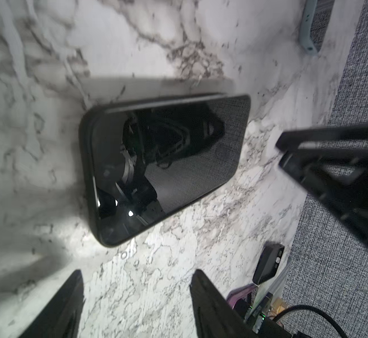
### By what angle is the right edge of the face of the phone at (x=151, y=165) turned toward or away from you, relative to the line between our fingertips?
36° away from me

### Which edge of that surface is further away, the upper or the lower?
the lower edge

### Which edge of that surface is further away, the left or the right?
the right edge

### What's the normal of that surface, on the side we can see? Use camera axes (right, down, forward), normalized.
(0.76, 0.26, -0.59)

